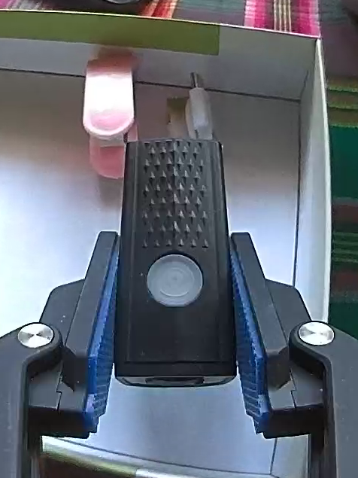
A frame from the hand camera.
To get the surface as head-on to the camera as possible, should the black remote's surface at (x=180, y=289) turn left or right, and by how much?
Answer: Turn it right by 2 deg.
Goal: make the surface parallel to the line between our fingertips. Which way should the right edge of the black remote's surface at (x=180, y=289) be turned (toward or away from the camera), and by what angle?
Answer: Turn it away from the camera by 4 deg.
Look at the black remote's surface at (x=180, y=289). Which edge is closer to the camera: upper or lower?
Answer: Lower.
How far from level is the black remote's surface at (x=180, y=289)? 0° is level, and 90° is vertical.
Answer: 2 deg.
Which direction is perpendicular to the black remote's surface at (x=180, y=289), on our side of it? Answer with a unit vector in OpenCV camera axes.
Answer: (-0.04, -0.42, -0.90)
